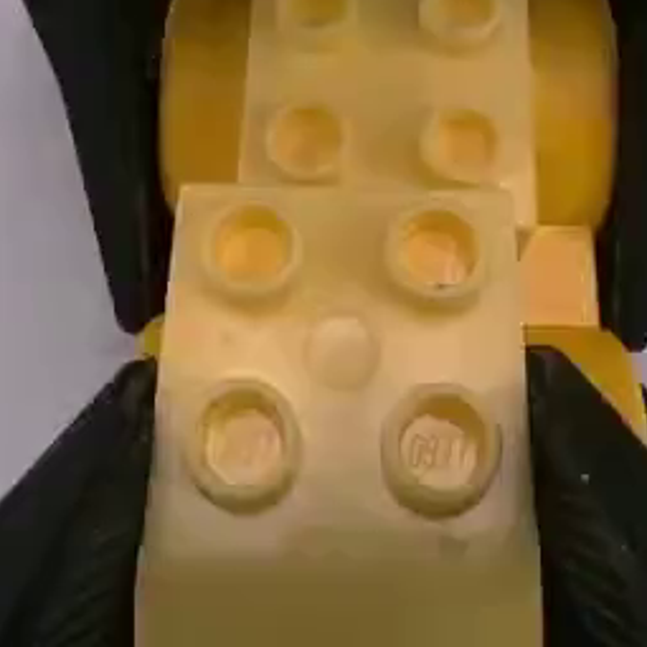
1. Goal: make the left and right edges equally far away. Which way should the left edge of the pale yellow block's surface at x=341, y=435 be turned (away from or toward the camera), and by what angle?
0°
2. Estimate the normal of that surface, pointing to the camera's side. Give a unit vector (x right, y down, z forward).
[-0.02, -0.19, -0.98]
